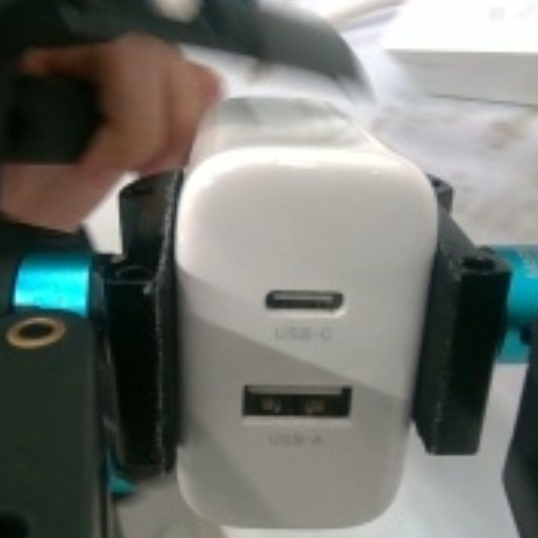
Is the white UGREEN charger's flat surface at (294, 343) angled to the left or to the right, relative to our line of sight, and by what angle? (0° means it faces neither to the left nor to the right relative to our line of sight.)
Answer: 5 degrees right
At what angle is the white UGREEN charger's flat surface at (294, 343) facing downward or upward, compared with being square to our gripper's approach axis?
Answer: 1 degree down
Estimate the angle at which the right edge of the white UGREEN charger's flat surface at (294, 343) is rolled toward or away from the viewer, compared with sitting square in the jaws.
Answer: 1 degree toward
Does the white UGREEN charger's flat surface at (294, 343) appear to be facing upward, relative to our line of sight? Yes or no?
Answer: No
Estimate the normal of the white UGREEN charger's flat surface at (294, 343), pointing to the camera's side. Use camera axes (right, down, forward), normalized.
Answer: [0.05, 0.34, -0.94]
